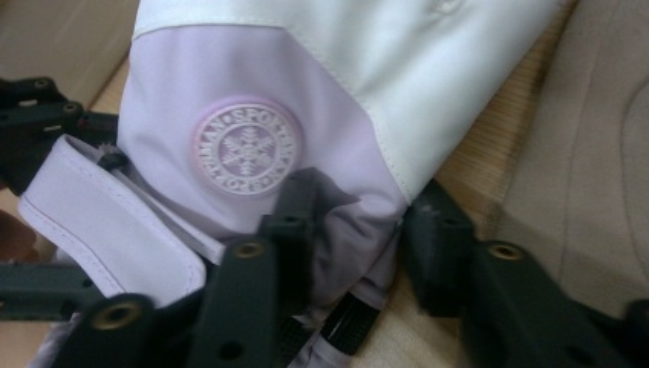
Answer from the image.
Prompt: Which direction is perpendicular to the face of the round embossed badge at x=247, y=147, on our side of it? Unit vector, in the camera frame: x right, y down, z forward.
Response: [-0.03, 0.37, -0.93]

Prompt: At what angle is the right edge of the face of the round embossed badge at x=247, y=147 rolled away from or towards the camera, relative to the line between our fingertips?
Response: Towards the camera by 2 degrees.

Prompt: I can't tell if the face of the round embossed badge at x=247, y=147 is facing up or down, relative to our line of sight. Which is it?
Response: Down.

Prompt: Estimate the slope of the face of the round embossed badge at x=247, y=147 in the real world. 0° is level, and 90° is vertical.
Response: 47 degrees.

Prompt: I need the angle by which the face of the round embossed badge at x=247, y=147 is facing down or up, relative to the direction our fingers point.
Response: Down by 4 degrees.

